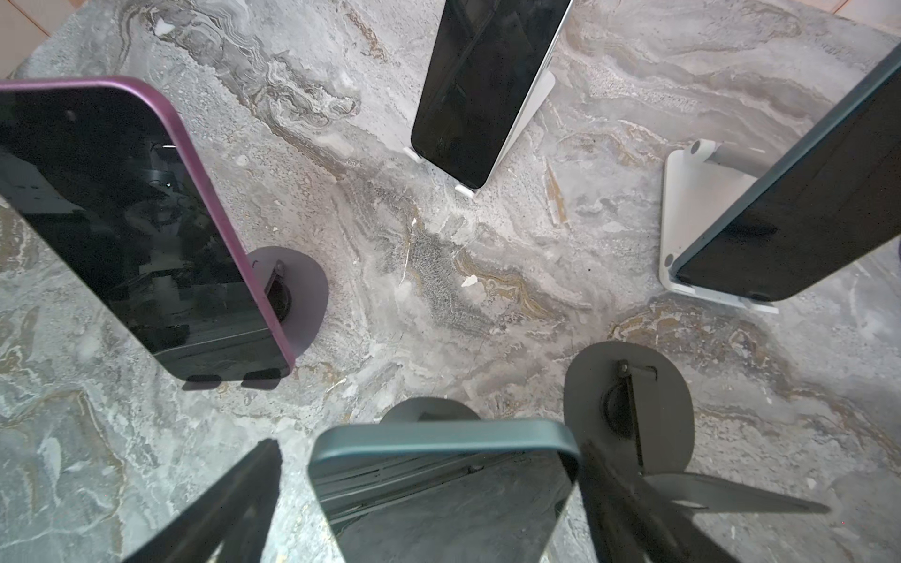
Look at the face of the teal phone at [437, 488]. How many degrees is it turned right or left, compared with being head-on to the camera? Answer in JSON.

{"direction": "right", "degrees": 5}

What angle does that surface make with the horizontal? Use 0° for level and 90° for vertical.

49°

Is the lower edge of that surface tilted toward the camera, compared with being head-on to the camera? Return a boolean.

False

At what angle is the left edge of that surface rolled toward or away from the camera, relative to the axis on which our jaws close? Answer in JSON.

{"direction": "toward", "degrees": 1}

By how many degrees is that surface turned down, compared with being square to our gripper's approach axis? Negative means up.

6

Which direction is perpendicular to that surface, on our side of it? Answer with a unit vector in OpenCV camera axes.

(0.08, 0.55, -0.83)

